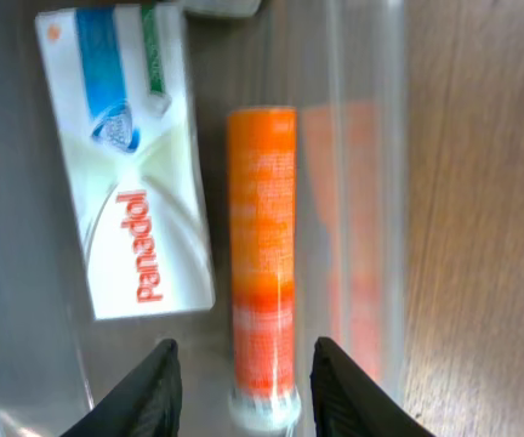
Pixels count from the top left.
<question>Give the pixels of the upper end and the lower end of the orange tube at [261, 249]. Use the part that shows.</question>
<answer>[259, 107] and [264, 398]</answer>
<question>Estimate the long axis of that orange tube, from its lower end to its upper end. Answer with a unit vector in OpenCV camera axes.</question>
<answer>[-0.02, -0.98, -0.21]</answer>
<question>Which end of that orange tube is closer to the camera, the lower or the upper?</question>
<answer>Upper</answer>
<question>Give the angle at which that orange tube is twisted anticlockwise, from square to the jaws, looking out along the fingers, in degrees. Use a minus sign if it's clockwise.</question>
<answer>2</answer>
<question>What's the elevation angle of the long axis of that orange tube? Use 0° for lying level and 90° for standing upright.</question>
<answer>1°</answer>
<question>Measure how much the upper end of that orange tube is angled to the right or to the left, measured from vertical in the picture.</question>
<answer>1° left</answer>
